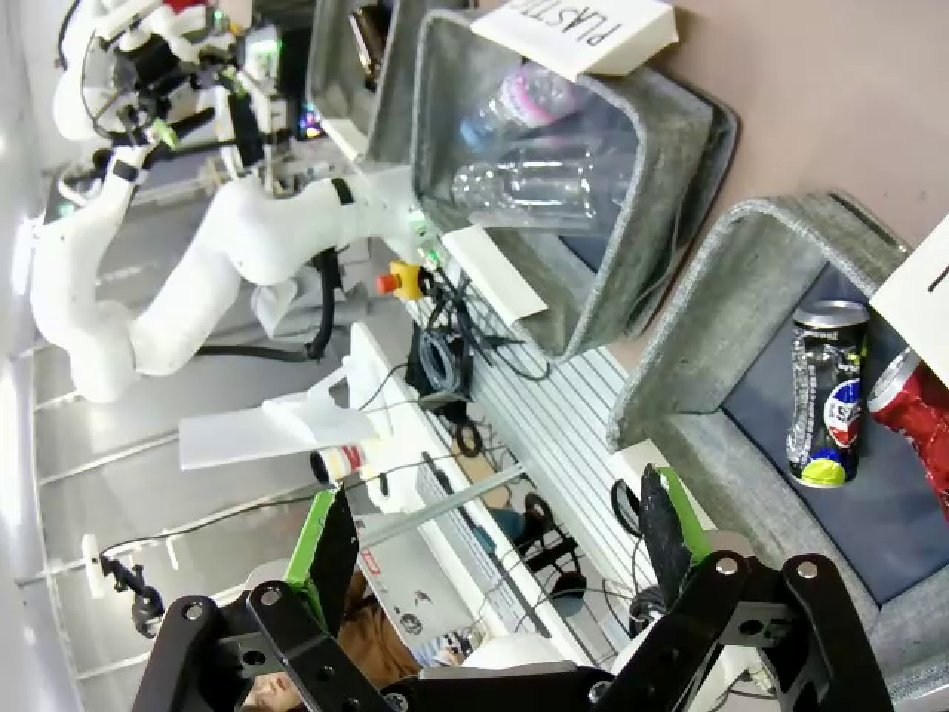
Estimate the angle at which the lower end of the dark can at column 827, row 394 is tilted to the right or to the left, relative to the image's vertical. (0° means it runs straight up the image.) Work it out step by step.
Ends: lower column 820, row 487; upper column 828, row 300
Result: To the left by 2 degrees.

